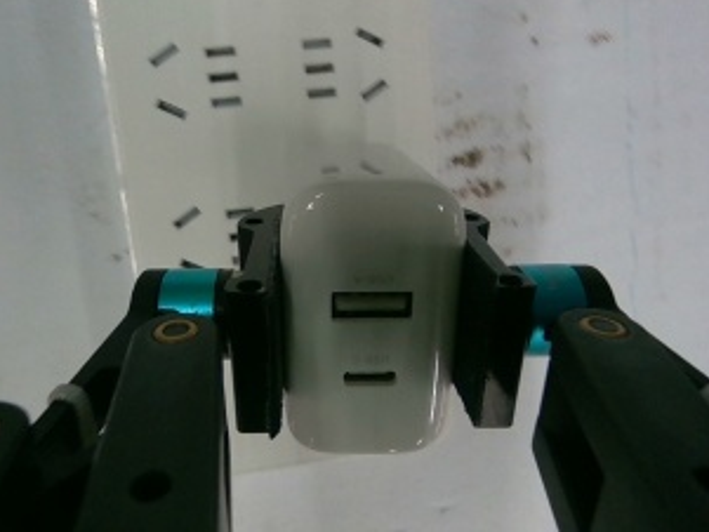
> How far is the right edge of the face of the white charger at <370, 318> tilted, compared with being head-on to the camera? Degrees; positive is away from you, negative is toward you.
7
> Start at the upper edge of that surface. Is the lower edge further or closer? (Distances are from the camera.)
further
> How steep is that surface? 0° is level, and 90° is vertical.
10 degrees
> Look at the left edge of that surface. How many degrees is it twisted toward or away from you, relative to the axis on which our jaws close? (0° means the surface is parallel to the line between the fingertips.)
away by 1 degree
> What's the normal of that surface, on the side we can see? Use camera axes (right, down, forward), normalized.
x=0.08, y=0.30, z=-0.95
